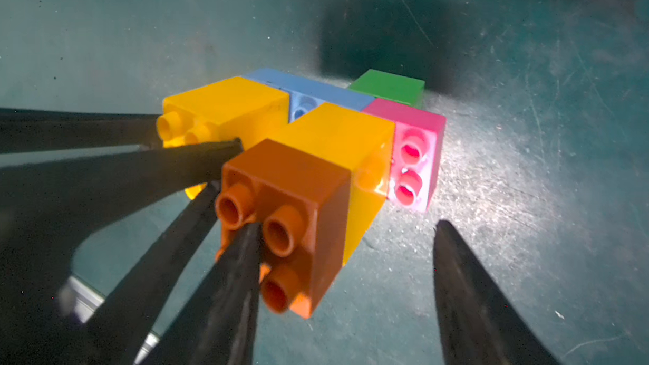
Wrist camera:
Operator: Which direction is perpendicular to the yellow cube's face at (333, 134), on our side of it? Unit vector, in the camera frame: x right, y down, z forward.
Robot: x=0.08, y=-0.81, z=-0.58
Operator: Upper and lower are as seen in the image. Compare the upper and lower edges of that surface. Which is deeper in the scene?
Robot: Upper.
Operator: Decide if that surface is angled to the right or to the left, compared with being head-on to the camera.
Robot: Right.
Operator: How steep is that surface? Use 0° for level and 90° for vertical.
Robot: 86 deg.
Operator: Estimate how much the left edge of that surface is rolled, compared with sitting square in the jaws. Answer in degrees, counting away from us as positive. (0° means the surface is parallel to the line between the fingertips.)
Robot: -5
